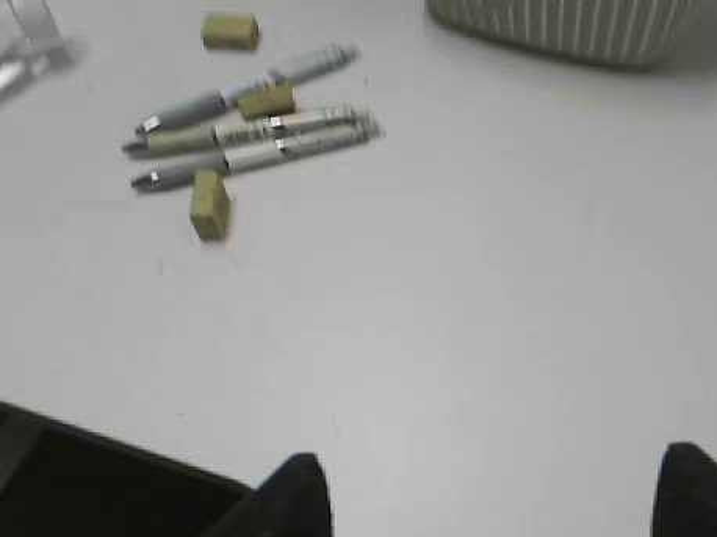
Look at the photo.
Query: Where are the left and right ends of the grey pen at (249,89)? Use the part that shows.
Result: (136,133) and (355,47)
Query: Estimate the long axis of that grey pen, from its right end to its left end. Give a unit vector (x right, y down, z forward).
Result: [-0.87, 0.45, -0.20]
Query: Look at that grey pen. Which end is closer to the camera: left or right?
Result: Left.
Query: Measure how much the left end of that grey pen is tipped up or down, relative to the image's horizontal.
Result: Down by 21°.
